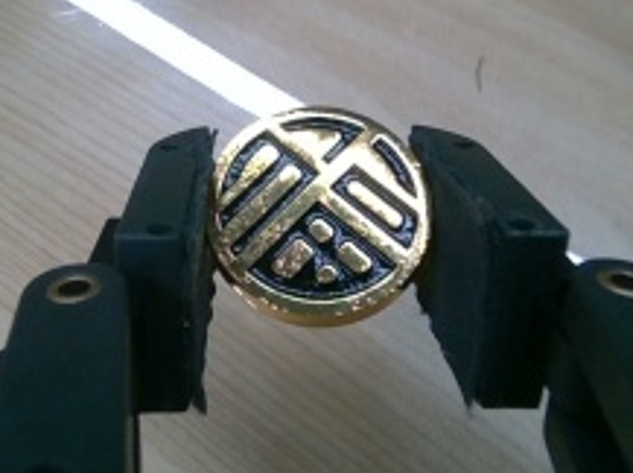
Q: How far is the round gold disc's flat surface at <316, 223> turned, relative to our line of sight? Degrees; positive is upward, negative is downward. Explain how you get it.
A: Normal (right, down, forward): x=-0.02, y=-0.31, z=-0.95
Result: 19
